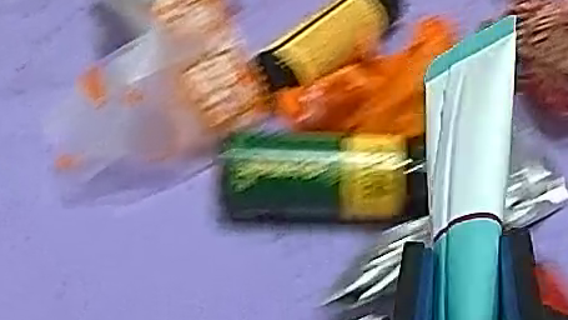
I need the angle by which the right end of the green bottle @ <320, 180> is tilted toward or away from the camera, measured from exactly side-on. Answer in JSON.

{"direction": "toward", "degrees": 1}

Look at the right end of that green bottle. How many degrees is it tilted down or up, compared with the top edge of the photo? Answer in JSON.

{"direction": "down", "degrees": 2}

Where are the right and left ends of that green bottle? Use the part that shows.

<423, 183> and <216, 175>

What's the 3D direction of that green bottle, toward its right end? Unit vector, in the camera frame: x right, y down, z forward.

(1.00, 0.04, -0.07)

